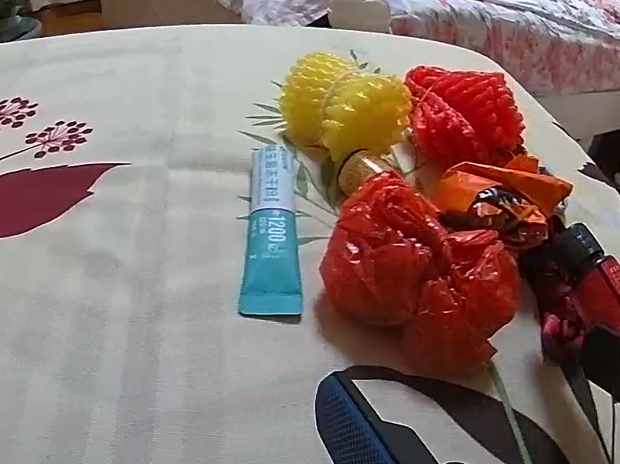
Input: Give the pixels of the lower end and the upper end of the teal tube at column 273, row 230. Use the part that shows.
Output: column 270, row 316 and column 273, row 144
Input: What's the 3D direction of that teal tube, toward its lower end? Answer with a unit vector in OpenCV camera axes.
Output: (0.04, 0.75, -0.66)
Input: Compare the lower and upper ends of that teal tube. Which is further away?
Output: the upper end
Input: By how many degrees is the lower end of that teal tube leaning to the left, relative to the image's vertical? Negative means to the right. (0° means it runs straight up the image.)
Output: 1
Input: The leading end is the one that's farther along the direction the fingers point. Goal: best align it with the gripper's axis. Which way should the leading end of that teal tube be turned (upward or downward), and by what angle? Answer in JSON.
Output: {"turn": "down", "degrees": 37}
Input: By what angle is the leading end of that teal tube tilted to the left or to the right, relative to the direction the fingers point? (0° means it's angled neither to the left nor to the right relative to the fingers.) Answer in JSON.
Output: {"direction": "right", "degrees": 14}
